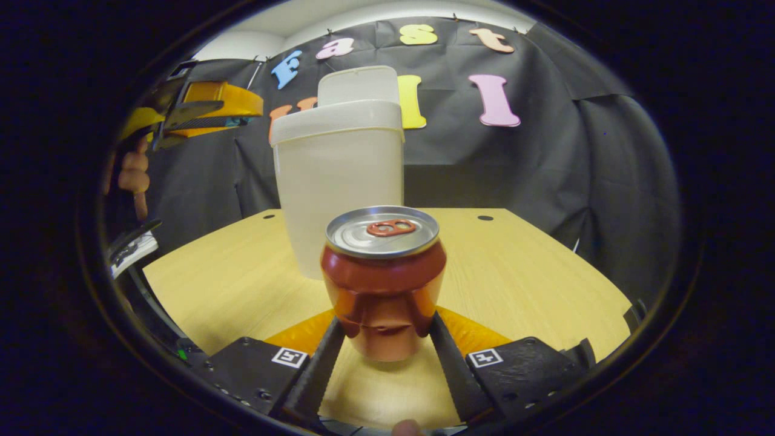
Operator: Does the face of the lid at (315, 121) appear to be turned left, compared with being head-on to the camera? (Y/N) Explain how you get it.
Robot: Normal (right, down, forward): x=-0.10, y=0.30, z=-0.95
Result: Y
